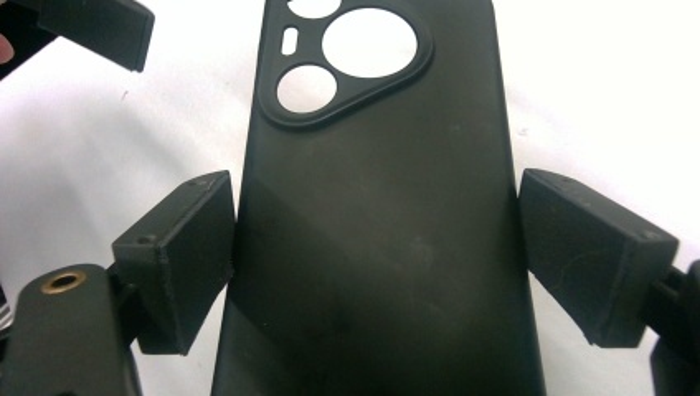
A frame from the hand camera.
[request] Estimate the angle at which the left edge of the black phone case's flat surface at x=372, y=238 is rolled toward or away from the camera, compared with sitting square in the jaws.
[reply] 4 deg away
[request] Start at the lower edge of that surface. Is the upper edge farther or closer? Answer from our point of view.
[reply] farther
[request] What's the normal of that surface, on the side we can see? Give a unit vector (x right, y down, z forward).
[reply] x=-0.06, y=-0.31, z=-0.95
